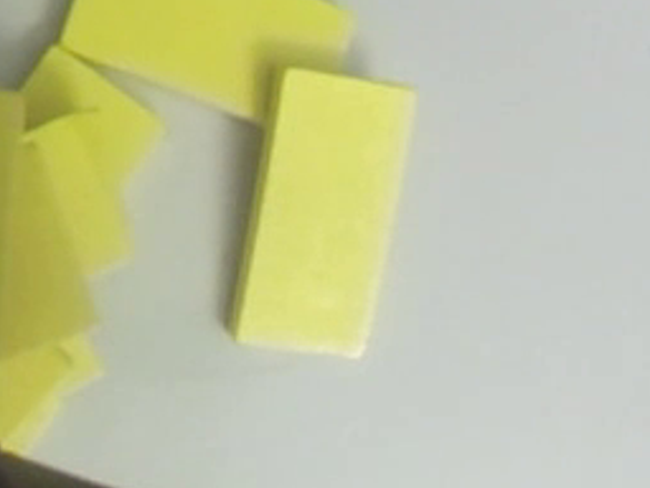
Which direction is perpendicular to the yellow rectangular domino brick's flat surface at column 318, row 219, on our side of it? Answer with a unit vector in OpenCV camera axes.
[0.30, 0.17, -0.94]

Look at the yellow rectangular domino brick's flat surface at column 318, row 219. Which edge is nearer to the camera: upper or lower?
The upper edge

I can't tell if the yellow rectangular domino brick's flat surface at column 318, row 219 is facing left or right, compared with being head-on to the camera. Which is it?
Right

